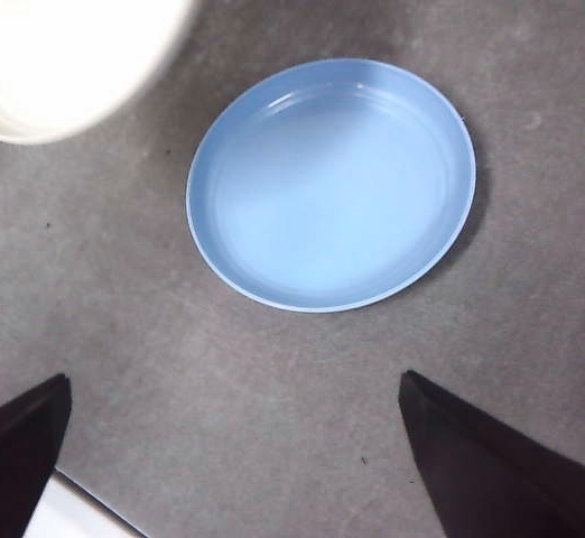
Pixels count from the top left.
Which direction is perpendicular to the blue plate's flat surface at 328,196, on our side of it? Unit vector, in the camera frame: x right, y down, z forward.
x=-0.15, y=-0.33, z=-0.93
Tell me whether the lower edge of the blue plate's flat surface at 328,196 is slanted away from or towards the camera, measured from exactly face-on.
towards
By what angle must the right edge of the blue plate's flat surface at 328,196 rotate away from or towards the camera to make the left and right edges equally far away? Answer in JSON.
{"turn": "away", "degrees": 6}
